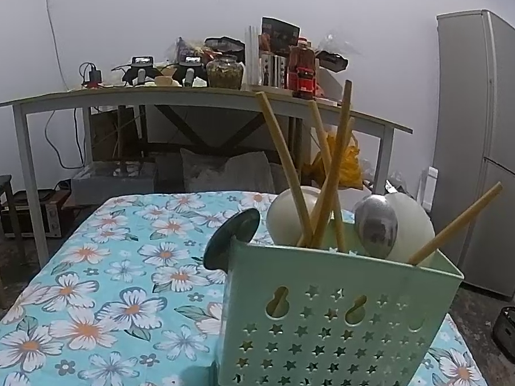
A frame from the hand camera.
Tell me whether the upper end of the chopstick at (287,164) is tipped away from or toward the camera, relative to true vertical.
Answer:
toward
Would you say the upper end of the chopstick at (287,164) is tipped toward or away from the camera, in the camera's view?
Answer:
toward
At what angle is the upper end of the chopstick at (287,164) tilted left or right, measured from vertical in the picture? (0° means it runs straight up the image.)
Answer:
left by 19°
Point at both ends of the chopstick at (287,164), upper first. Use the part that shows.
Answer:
(259,92) and (309,239)
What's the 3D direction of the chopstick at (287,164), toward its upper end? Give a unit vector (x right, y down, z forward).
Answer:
x=-0.30, y=-0.85, z=-0.42
